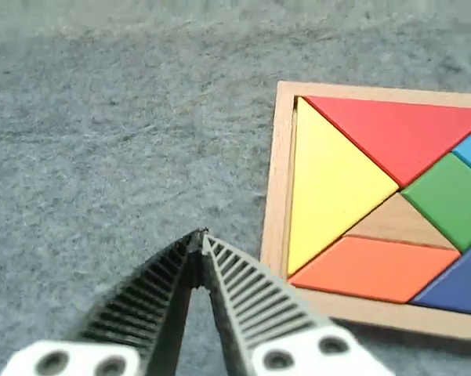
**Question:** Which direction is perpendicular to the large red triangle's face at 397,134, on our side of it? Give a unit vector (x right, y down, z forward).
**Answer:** x=-0.04, y=-0.42, z=-0.91

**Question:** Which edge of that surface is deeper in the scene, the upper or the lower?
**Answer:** Upper

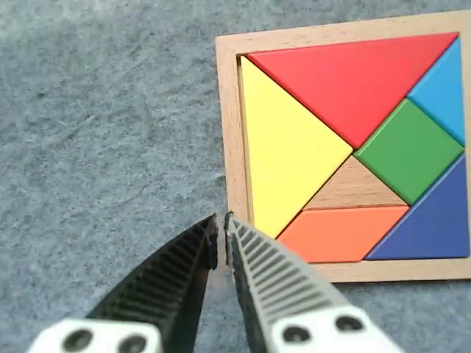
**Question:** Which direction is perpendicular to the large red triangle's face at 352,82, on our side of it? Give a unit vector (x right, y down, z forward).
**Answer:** x=-0.09, y=0.01, z=-1.00

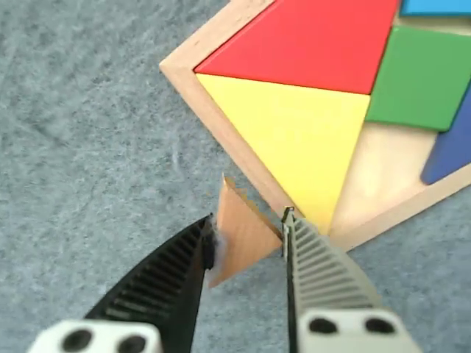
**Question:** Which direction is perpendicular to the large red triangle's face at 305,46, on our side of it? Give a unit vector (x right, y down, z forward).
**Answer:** x=-0.03, y=0.42, z=-0.91

